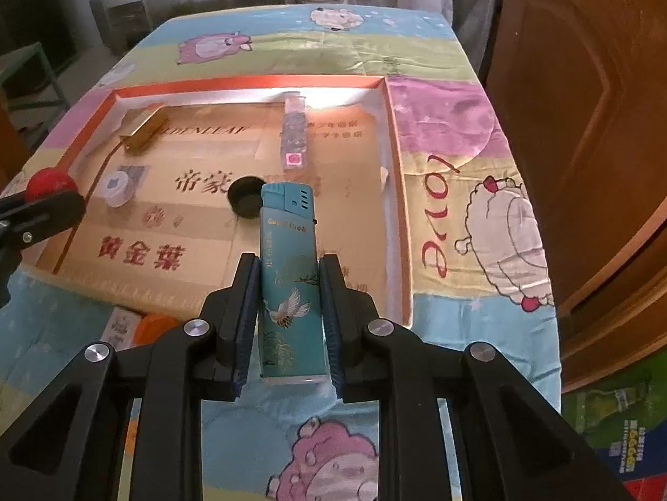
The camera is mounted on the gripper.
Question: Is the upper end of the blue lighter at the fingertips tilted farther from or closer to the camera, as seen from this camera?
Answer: Farther from the camera.

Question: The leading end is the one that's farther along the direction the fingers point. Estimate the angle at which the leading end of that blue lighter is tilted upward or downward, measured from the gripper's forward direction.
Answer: 38° upward.

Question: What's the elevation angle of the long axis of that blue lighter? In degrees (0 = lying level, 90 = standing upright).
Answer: 6°.

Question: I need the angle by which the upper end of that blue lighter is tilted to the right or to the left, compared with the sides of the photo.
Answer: 2° to the left.

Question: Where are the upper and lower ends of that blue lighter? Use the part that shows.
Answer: (x=286, y=182) and (x=294, y=382)

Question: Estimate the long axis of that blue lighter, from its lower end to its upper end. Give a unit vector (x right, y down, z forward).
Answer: x=-0.10, y=-0.91, z=0.41

